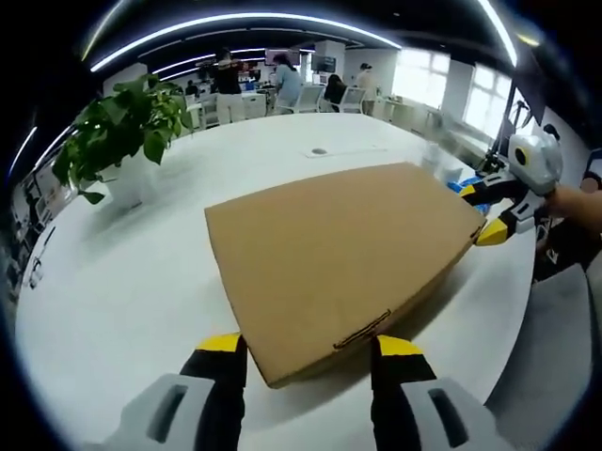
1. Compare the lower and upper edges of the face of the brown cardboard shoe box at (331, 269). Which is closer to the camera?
The lower edge.
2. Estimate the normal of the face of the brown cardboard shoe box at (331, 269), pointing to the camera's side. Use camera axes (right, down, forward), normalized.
x=0.02, y=-0.73, z=-0.69
